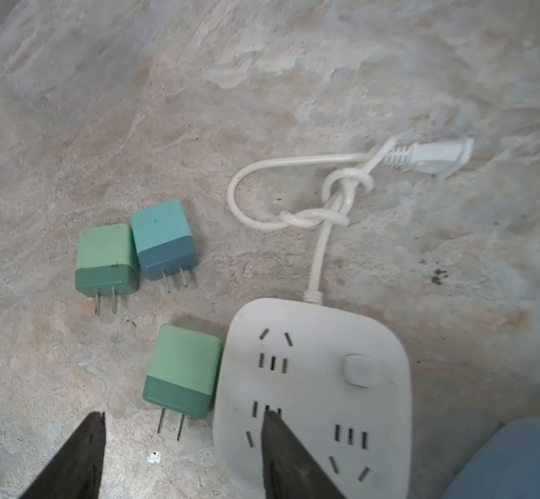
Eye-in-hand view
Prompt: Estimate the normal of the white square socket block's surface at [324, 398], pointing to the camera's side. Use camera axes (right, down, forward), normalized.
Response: [0.11, -0.36, -0.93]

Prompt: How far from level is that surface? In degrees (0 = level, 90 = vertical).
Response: 2°.

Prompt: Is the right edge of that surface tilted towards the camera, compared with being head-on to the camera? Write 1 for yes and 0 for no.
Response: 0

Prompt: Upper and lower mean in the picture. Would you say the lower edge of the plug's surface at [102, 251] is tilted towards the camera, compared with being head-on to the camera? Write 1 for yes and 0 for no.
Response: 1

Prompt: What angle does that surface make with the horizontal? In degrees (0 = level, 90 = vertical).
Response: 3°.

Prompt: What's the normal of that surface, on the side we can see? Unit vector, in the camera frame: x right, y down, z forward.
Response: [0.13, -0.42, -0.90]

